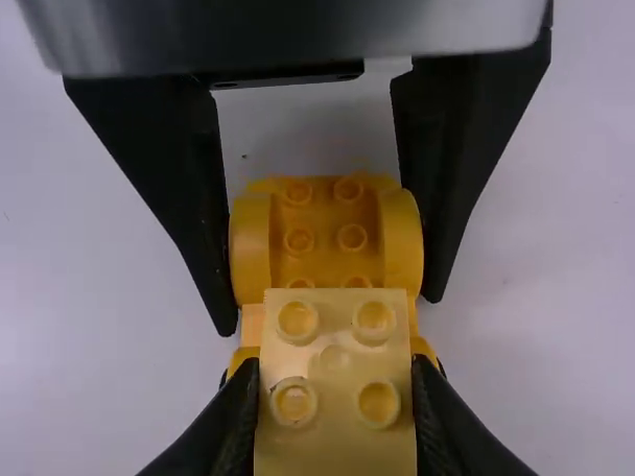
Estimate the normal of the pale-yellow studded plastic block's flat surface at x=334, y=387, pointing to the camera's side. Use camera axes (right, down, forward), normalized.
x=-0.04, y=-0.44, z=-0.90

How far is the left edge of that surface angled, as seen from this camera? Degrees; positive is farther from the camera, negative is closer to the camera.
0

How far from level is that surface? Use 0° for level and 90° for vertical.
5 deg.

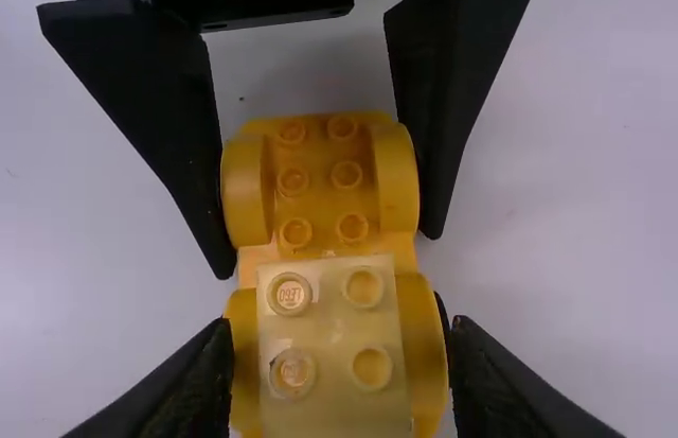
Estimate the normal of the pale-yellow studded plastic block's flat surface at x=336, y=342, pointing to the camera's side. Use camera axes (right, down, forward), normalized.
x=-0.05, y=-0.18, z=-0.98

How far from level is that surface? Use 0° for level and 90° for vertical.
6 deg.

